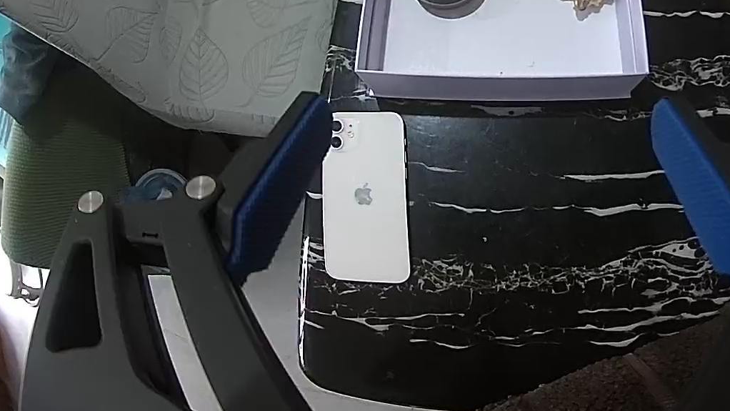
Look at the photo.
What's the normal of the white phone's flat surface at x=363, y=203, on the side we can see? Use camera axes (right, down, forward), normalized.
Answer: (-0.32, 0.01, -0.95)
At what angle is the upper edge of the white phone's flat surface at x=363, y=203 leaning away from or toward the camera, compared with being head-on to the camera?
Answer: 0°
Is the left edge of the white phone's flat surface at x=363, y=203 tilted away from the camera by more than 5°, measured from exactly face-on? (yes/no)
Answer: yes
